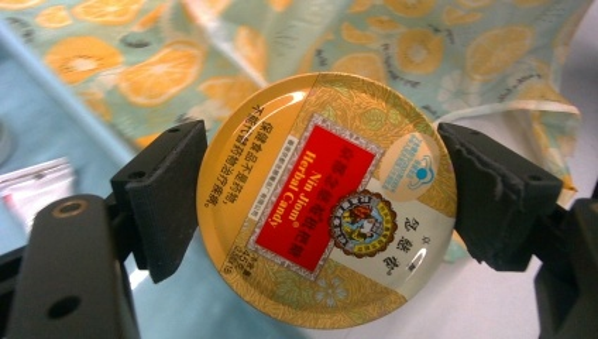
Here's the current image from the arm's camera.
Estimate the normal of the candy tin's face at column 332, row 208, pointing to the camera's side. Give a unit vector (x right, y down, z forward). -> x=-0.02, y=0.08, z=-1.00
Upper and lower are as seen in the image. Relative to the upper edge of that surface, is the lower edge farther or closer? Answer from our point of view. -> Farther.
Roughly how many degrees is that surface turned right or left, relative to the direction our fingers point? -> 1 degree left.
